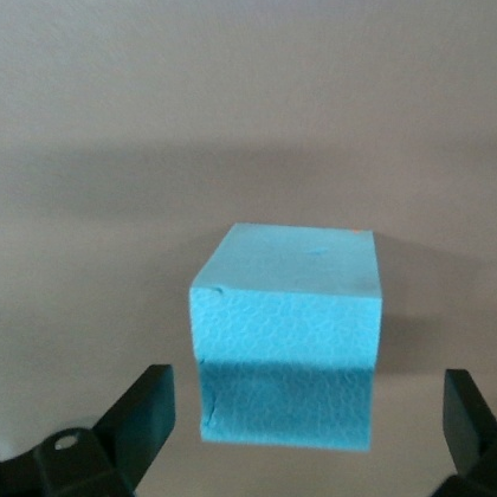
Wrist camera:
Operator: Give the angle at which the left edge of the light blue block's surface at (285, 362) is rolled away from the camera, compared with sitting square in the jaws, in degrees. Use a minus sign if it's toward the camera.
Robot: 2
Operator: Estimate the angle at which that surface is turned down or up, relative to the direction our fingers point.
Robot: 13° down
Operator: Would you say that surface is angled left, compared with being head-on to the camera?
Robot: yes
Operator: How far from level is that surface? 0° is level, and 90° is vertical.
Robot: 2°
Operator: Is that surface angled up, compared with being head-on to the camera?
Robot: no
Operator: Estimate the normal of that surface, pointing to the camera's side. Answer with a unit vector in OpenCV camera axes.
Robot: x=-0.22, y=0.37, z=-0.90
